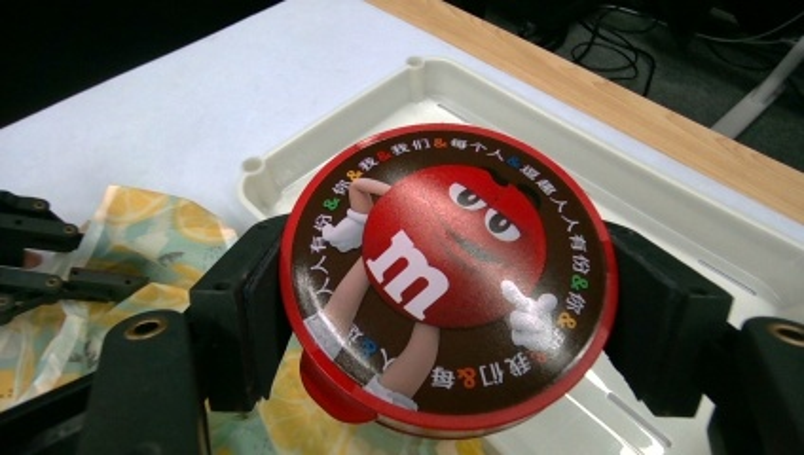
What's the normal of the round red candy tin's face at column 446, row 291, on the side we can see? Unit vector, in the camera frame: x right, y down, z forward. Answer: (0.01, -0.51, -0.86)
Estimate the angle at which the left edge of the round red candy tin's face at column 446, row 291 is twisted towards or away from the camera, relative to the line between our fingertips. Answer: 0°
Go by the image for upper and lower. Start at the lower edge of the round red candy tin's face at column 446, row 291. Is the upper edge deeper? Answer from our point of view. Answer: yes
